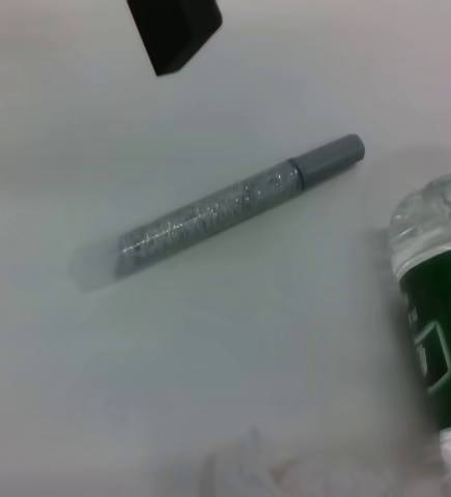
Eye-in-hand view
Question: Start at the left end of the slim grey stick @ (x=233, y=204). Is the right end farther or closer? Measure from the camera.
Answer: farther

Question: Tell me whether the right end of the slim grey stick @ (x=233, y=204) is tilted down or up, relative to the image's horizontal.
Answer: up

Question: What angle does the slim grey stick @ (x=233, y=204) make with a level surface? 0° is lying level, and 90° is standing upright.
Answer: 2 degrees

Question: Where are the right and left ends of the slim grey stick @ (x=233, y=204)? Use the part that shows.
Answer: (x=362, y=143) and (x=112, y=262)

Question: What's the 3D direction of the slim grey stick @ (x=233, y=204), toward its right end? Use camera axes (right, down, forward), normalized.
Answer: (0.86, -0.42, 0.28)

